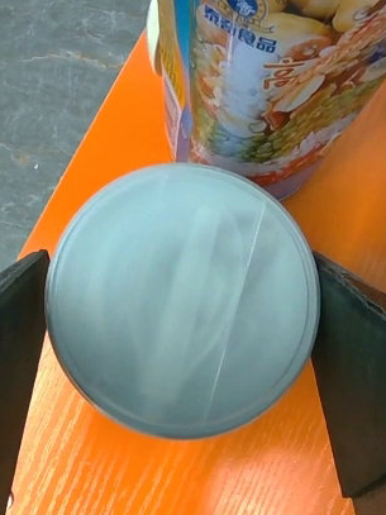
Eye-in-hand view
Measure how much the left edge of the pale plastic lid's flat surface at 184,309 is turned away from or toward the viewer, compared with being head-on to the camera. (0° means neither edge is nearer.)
1° toward the viewer
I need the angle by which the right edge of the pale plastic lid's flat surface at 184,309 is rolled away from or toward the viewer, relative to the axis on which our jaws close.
0°
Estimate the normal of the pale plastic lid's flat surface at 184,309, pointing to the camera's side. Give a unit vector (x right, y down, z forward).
x=0.03, y=-0.14, z=-0.99
